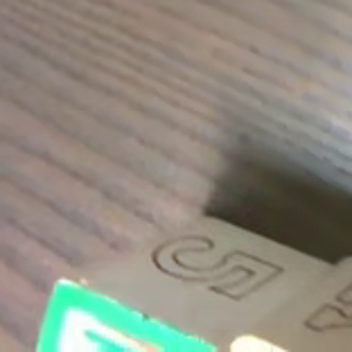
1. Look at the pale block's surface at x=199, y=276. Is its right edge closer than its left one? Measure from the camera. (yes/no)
no
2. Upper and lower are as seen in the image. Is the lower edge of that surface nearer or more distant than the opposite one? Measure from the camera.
nearer
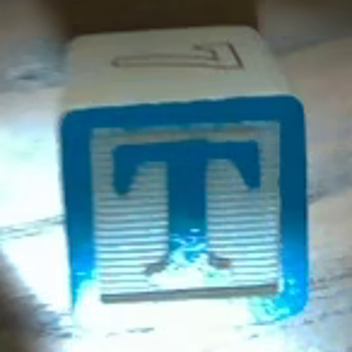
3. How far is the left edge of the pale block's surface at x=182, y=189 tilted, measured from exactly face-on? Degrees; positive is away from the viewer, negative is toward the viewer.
-6
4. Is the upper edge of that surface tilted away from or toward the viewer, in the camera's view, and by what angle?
27 degrees toward the viewer
